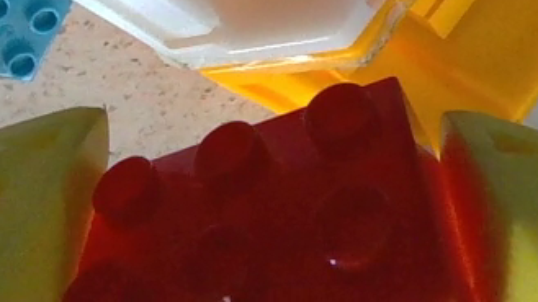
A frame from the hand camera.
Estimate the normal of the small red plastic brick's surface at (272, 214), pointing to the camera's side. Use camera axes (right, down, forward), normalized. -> (-0.23, -0.53, -0.82)
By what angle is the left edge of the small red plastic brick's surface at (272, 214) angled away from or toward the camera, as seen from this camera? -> 14 degrees away from the camera
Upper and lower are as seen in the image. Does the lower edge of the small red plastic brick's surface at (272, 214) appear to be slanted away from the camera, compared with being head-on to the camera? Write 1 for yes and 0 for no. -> 0
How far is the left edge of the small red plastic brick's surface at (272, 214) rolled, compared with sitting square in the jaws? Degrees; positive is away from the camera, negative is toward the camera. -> 13
